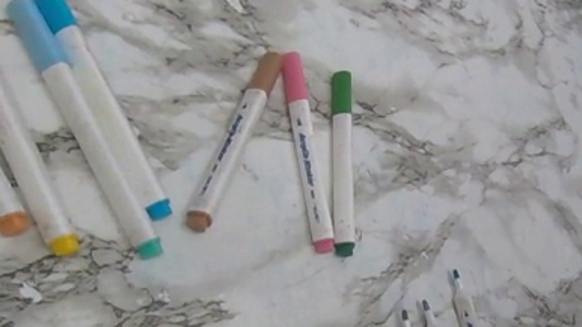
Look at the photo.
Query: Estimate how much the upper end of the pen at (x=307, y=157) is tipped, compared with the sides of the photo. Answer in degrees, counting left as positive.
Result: 10
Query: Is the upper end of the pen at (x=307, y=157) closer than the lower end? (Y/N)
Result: N
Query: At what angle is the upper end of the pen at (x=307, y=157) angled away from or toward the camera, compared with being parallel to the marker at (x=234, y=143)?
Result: 16 degrees toward the camera.
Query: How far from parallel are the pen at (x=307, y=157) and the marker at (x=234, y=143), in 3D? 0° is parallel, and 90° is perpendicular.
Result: 33 degrees.
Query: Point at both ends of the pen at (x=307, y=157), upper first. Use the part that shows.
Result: (x=289, y=53) and (x=324, y=253)
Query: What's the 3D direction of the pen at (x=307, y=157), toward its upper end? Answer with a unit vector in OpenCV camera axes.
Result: x=-0.14, y=-0.94, z=0.31
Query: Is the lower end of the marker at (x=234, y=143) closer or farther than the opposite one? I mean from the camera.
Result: Closer.
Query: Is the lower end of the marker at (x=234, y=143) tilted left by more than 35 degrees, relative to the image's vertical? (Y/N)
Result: N
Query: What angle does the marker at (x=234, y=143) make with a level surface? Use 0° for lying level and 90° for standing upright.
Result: 1 degree.
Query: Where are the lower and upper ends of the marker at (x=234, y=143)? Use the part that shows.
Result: (x=192, y=230) and (x=276, y=53)
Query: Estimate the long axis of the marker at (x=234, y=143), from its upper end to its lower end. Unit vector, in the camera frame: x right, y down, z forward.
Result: x=-0.33, y=0.76, z=-0.56
